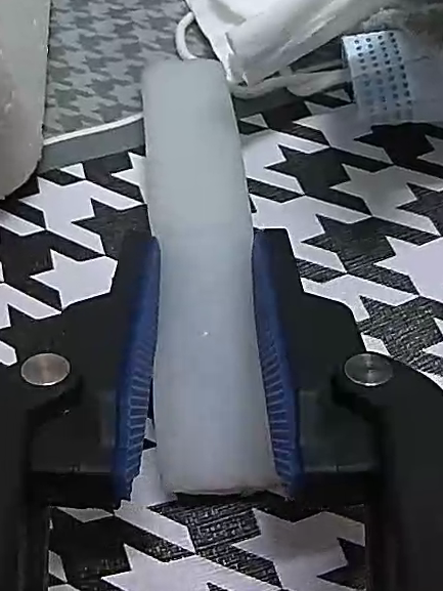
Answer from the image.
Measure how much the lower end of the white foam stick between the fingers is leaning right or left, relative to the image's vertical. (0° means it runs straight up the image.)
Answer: 4° right
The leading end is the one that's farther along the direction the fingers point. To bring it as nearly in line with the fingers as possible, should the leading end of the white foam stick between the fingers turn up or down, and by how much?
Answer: turn it 30° down
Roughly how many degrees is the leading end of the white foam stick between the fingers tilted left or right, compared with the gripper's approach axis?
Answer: 4° left
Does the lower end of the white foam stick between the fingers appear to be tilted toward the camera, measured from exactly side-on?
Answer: yes
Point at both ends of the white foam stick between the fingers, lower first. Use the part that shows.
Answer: (218, 493) and (187, 58)
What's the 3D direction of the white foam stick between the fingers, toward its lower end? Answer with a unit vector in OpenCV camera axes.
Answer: (0.08, 0.90, -0.42)
